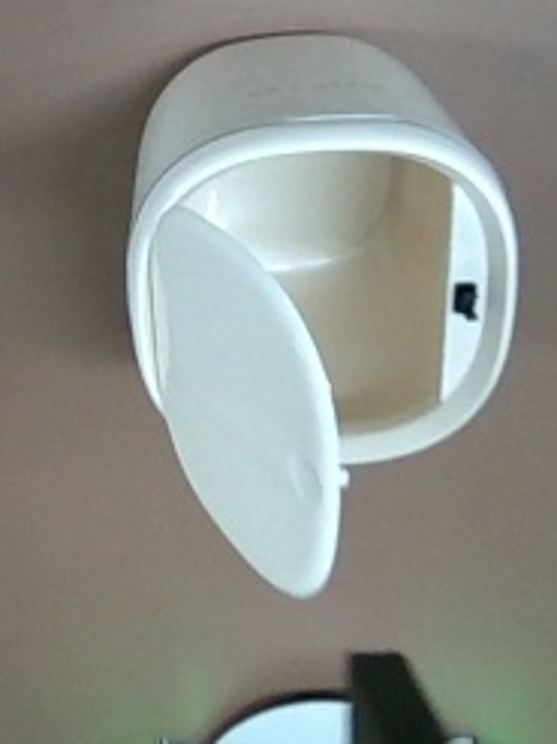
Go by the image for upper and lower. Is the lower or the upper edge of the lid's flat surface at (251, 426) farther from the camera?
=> Lower
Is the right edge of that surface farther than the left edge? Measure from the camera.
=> No
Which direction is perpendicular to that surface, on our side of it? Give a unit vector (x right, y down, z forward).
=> x=-0.88, y=0.14, z=-0.46
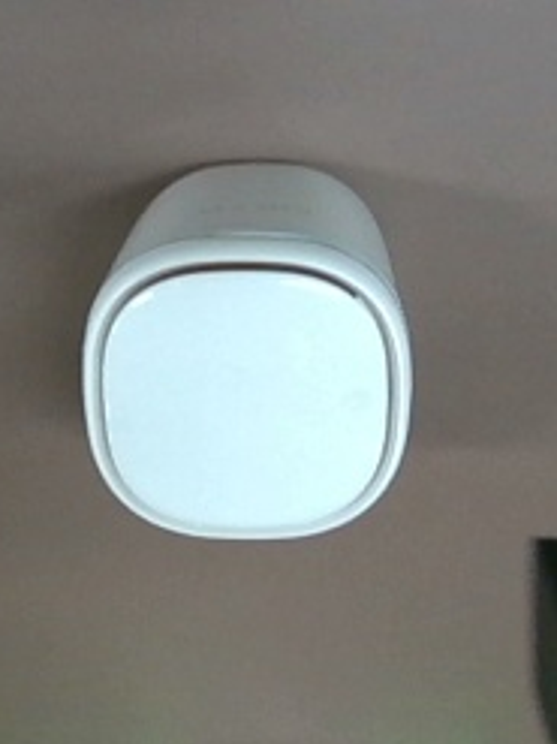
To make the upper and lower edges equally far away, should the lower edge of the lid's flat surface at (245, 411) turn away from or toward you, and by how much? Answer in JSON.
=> {"turn": "toward", "degrees": 29}
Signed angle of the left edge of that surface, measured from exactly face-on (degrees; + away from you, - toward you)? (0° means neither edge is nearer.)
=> 0
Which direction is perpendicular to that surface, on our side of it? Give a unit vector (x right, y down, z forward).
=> x=0.02, y=0.45, z=-0.89
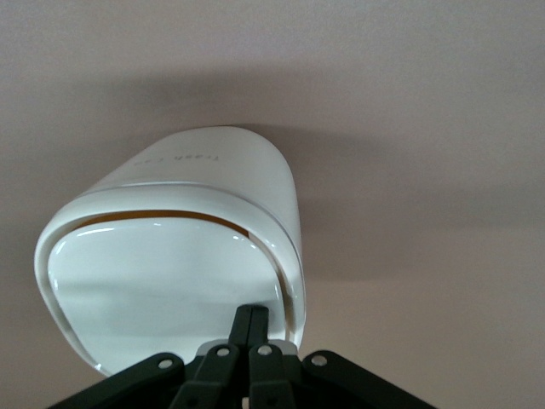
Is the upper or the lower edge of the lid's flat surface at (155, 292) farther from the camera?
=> Lower
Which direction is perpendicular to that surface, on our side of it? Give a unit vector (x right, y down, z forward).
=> x=-0.07, y=0.46, z=-0.89
